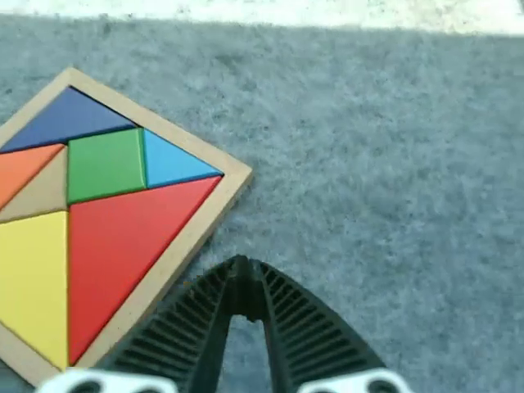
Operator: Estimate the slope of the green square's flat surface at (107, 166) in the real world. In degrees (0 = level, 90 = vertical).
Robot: 2 degrees
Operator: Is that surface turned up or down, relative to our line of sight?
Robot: up
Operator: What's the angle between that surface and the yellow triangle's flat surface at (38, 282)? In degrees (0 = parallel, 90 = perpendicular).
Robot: 1 degree
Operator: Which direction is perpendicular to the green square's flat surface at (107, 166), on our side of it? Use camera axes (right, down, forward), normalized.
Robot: (-0.07, -0.45, -0.89)
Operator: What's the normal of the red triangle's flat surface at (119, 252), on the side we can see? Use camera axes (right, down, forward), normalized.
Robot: (0.02, -0.40, -0.92)
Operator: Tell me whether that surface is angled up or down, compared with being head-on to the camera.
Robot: up
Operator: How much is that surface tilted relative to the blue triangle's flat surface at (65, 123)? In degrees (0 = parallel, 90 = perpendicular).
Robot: 4 degrees
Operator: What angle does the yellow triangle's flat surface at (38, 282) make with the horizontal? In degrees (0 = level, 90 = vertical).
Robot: 2 degrees
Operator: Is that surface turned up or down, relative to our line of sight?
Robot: up
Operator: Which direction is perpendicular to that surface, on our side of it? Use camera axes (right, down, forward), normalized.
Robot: (-0.07, -0.43, -0.90)
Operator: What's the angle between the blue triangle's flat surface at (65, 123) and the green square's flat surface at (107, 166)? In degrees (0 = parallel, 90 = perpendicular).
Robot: 2 degrees
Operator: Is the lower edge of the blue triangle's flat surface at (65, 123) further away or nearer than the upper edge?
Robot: nearer
